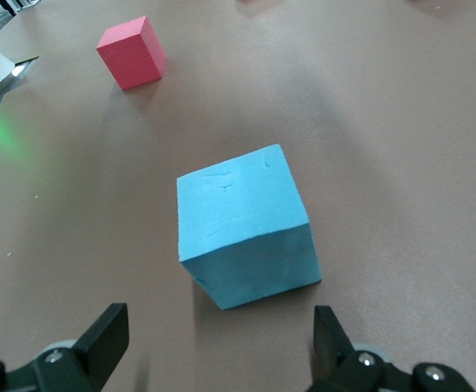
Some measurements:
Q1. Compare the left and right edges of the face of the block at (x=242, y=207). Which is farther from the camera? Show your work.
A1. Normal (right, down, forward): x=-0.28, y=-0.63, z=-0.73
Result: left

